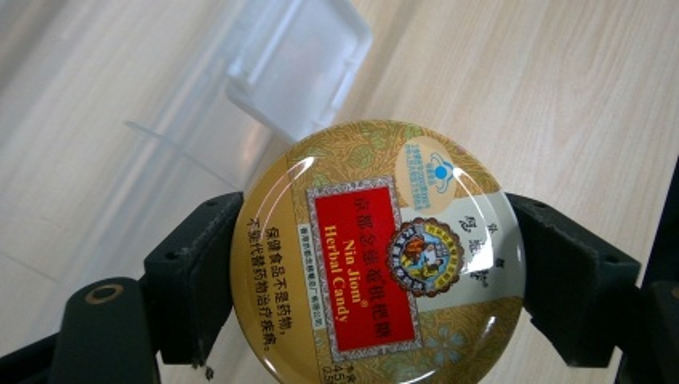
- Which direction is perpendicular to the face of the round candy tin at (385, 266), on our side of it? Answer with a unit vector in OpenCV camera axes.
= [-0.01, -0.09, -1.00]
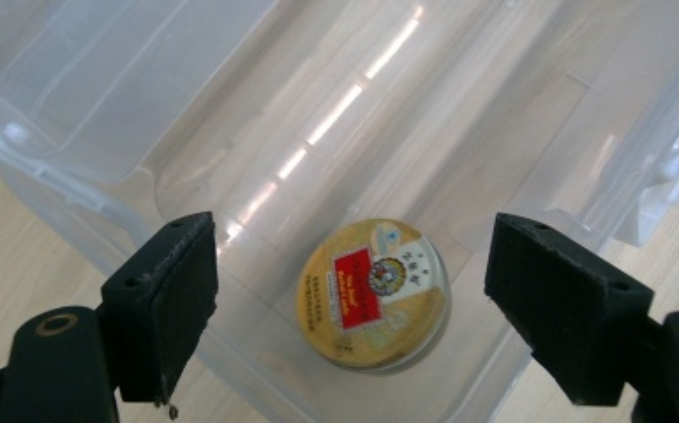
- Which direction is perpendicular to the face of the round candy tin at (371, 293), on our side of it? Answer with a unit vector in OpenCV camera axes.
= [-0.31, -0.38, -0.87]
